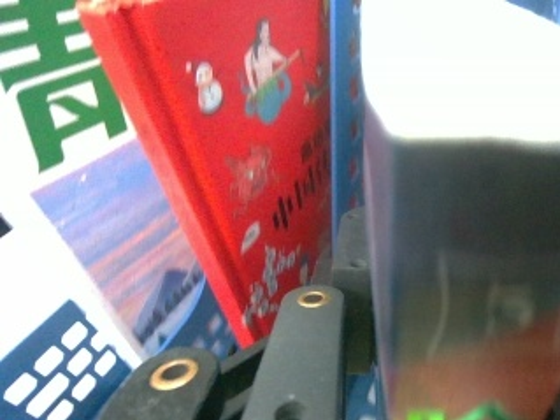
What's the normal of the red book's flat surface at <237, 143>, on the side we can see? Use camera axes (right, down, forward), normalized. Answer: [0.82, 0.25, -0.52]
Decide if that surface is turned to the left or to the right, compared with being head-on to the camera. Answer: Right.
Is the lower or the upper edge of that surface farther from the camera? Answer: Lower.
